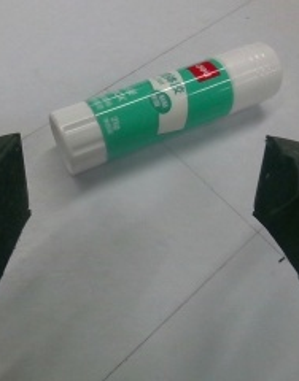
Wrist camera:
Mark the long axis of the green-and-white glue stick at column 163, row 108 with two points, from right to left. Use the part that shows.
column 280, row 64 and column 59, row 148

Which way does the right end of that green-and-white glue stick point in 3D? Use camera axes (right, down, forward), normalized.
x=0.88, y=-0.39, z=0.28

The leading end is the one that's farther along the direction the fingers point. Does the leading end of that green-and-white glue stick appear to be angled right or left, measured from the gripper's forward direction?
Right

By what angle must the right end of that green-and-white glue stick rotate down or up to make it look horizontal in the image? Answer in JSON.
{"turn": "down", "degrees": 21}

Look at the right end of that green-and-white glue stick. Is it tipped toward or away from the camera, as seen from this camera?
Away

